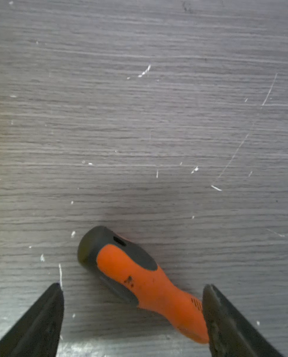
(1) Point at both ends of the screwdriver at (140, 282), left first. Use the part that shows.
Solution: (80, 241) and (211, 332)
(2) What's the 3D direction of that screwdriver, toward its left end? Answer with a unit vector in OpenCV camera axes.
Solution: x=-0.80, y=-0.58, z=-0.16
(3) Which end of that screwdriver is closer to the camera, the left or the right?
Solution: The left end
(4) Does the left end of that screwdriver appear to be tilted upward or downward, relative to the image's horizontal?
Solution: Upward
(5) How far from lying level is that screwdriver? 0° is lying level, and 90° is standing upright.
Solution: 9°
